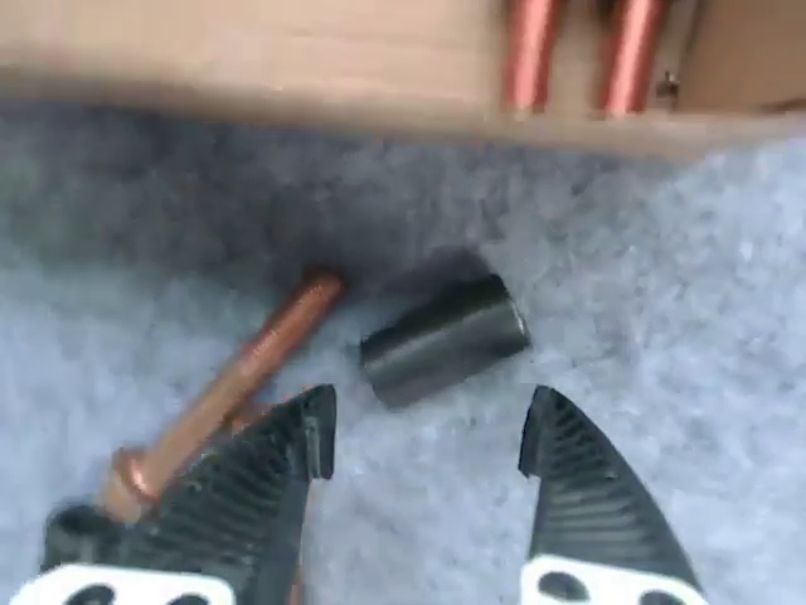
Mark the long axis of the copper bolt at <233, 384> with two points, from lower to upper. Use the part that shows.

<110, 514> and <338, 274>

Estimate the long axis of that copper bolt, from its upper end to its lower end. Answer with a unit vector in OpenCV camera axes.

x=-0.69, y=0.69, z=0.23

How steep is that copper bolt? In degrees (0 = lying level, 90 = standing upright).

2 deg

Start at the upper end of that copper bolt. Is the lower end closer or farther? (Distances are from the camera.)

farther

